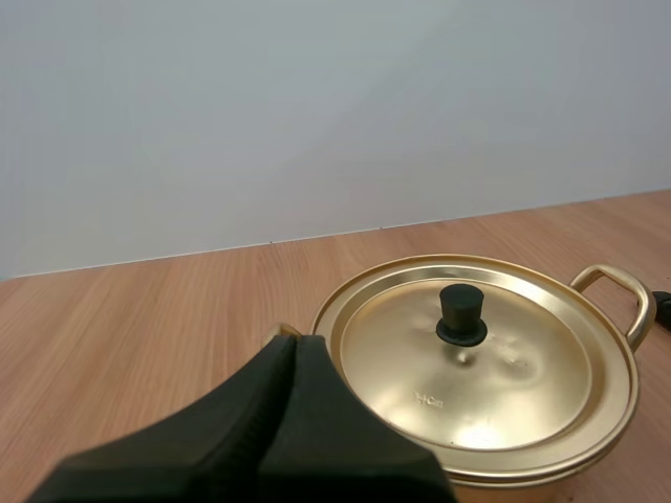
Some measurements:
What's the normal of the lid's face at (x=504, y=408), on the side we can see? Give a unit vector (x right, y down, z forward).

[-0.06, -0.89, -0.45]

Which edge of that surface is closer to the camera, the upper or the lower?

lower

